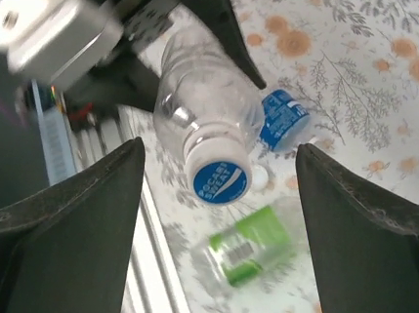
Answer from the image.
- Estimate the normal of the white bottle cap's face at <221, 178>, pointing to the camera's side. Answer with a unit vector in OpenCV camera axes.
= x=0.09, y=0.52, z=-0.85
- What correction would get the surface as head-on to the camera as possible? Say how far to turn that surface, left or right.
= Turn it left by 8°
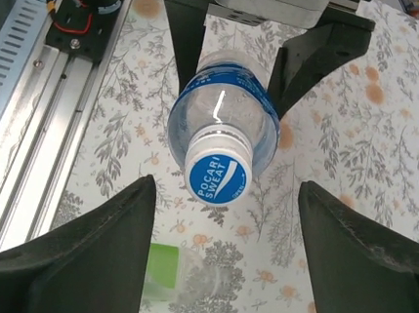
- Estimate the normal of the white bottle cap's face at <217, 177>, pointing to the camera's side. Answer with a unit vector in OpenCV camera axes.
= x=-0.05, y=0.42, z=-0.91
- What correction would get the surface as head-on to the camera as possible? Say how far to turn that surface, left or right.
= Turn it right by 2°
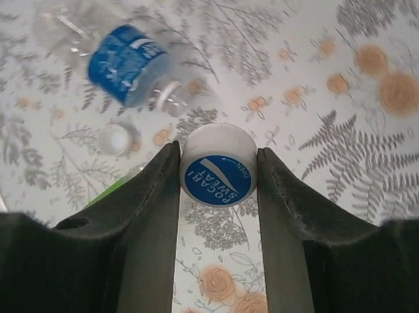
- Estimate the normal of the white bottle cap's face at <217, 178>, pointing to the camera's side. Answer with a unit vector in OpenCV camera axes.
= x=-0.06, y=0.60, z=-0.80
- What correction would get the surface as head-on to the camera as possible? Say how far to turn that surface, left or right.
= Turn it right by 3°
